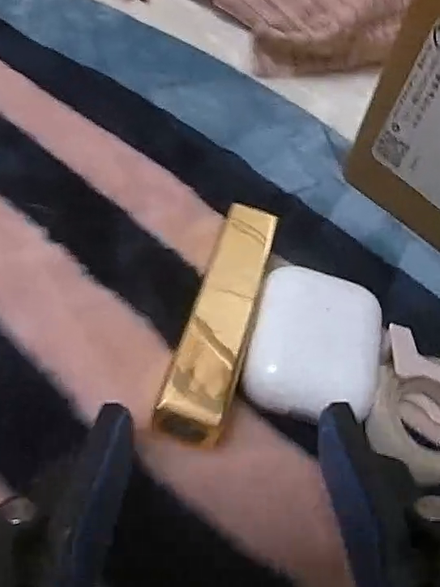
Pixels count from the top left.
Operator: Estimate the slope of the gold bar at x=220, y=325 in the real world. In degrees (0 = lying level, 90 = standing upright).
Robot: 2 deg
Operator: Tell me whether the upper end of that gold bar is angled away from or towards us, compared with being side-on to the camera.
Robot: away
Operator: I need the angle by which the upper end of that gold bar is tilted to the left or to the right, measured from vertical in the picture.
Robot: right by 17 deg
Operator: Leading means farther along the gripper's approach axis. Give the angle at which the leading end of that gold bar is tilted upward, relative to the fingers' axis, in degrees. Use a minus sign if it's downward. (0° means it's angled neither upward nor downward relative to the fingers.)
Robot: 31
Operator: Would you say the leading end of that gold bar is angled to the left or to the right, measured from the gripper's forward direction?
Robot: right
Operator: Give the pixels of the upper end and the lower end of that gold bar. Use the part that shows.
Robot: x=255, y=208 and x=184, y=442
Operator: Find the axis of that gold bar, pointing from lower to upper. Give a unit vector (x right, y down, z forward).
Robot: x=0.23, y=-0.71, z=0.67
